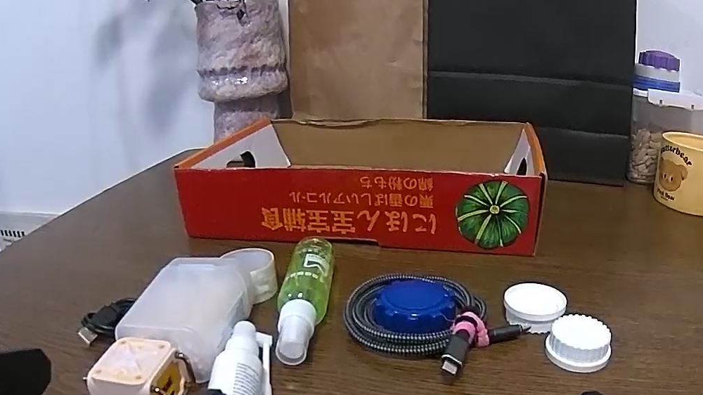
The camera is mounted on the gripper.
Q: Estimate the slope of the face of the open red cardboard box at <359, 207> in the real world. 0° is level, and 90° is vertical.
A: 87°
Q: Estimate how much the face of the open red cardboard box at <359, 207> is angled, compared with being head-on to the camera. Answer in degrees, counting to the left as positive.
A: 15
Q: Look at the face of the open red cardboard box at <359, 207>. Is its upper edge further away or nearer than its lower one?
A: nearer
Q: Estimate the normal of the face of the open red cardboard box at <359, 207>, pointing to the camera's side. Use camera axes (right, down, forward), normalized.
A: [-0.25, 0.37, -0.89]
